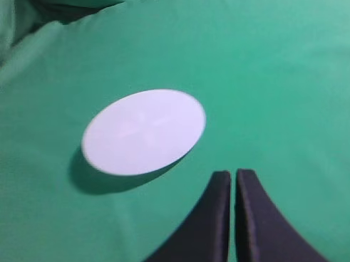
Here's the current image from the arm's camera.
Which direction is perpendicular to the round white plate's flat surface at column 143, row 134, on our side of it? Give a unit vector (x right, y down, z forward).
(-0.24, -0.70, -0.67)
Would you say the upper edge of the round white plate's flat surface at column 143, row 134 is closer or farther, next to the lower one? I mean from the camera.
Farther
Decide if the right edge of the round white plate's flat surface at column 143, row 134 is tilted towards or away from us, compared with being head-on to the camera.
Towards
